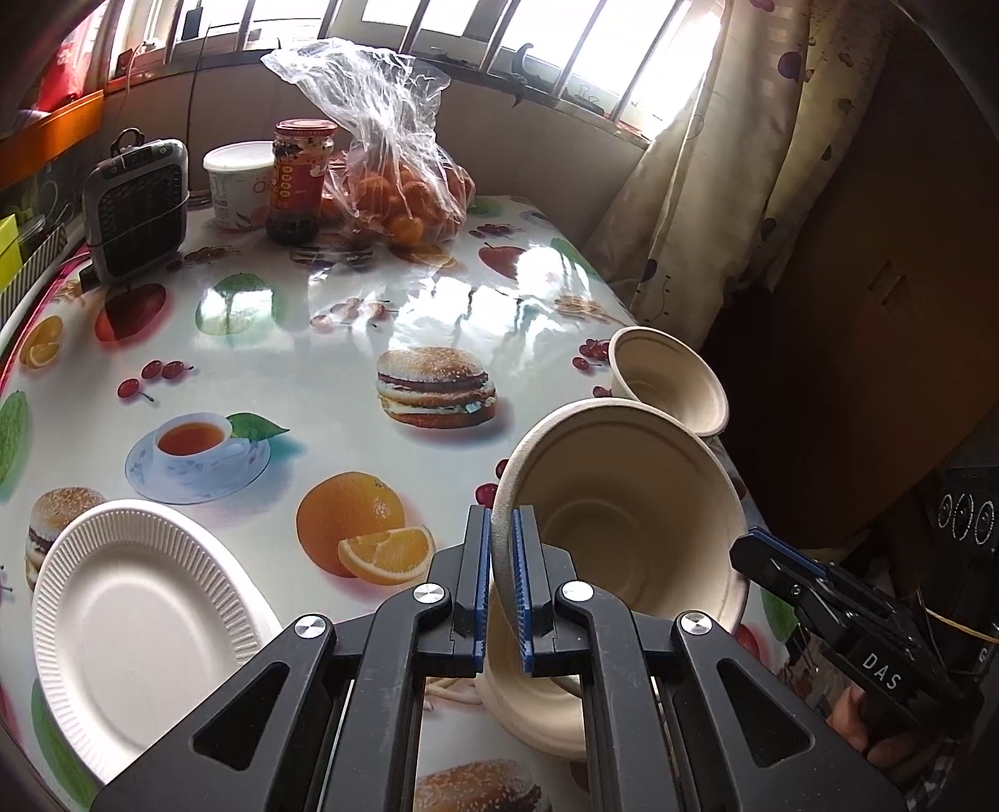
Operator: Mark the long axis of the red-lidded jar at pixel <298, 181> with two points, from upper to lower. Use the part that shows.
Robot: <309, 119> and <291, 244>
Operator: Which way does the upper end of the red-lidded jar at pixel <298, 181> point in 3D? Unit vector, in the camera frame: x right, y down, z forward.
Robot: [0.36, -0.63, -0.69]
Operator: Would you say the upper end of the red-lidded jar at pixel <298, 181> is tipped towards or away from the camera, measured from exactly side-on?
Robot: towards the camera
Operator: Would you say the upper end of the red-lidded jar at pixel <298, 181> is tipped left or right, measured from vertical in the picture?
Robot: right
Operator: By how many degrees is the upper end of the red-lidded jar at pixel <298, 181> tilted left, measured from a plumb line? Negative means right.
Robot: -2
